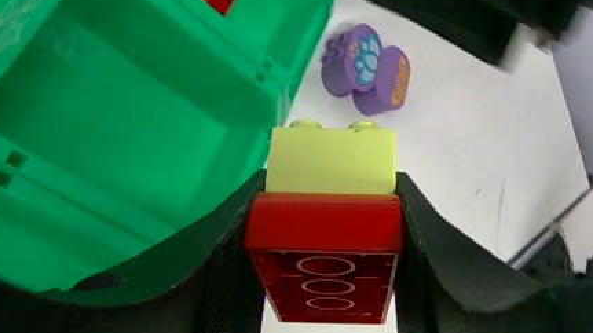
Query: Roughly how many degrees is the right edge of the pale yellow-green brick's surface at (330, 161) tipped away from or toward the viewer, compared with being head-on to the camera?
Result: toward the viewer by 2°
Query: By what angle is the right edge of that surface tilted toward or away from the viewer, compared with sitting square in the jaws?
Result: away from the viewer by 1°
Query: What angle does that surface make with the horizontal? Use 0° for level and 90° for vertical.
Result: 45°
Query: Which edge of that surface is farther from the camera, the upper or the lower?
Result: the upper edge
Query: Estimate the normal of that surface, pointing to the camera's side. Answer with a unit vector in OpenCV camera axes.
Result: (-0.08, -0.41, -0.91)
